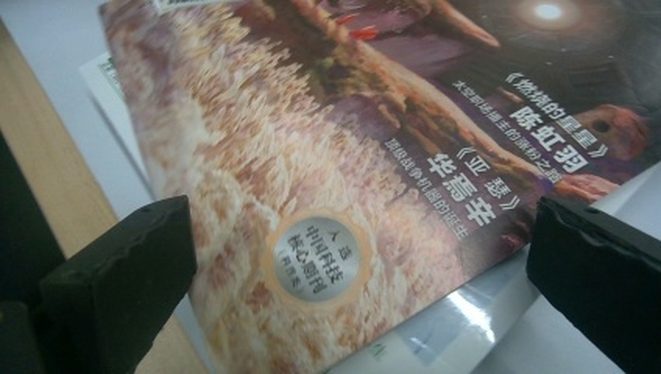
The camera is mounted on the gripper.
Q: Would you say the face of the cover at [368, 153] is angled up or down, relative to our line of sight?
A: up
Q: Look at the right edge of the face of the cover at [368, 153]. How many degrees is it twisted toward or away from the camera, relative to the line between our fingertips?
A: toward by 6 degrees
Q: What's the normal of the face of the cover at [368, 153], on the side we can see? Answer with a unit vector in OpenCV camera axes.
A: x=-0.09, y=-0.42, z=-0.90
